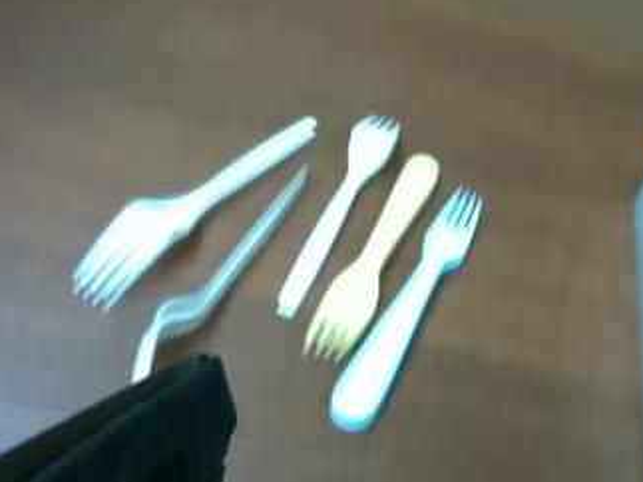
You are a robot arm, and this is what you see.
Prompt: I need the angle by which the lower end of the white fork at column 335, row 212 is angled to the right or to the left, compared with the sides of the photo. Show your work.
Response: Ends: lower column 280, row 315; upper column 387, row 116
Result: to the left by 28°

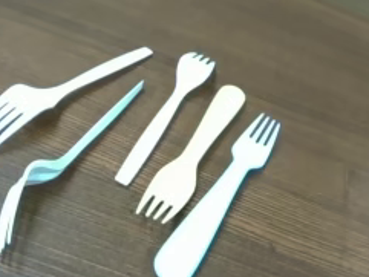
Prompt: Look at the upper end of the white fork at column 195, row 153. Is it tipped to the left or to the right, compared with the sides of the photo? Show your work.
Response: Ends: upper column 237, row 87; lower column 150, row 222
Result: to the right

